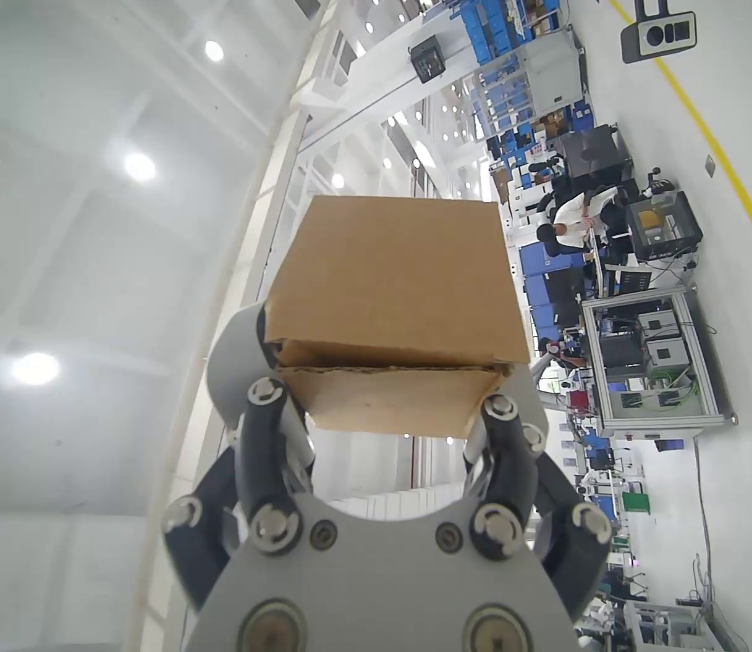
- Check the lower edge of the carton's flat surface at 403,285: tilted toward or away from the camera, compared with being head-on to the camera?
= Toward the camera
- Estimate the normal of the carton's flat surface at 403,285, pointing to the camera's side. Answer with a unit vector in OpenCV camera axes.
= x=-0.01, y=-0.58, z=-0.82
